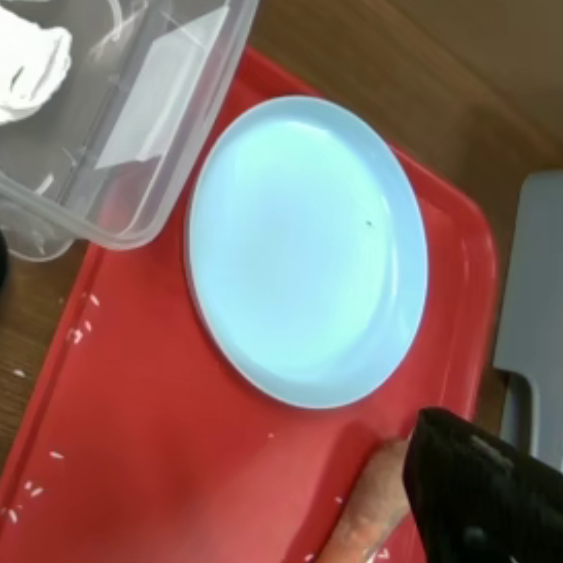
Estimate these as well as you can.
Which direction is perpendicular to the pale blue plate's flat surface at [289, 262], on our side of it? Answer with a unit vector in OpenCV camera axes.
x=0.64, y=-0.03, z=-0.77
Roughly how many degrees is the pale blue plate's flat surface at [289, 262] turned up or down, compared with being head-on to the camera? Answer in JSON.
{"direction": "up", "degrees": 4}
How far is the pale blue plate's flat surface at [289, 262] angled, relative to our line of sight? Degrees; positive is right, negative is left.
40
